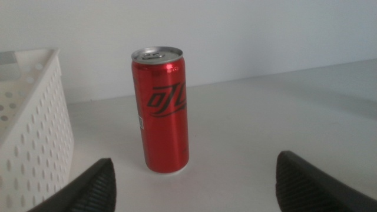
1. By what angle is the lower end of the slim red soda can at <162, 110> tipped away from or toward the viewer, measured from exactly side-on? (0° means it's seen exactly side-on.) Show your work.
Ends: lower <167, 173>; upper <158, 47>
Axis, upper to lower (right, down, forward): [0.01, 0.85, 0.53]
Result: Away from the viewer by 34°
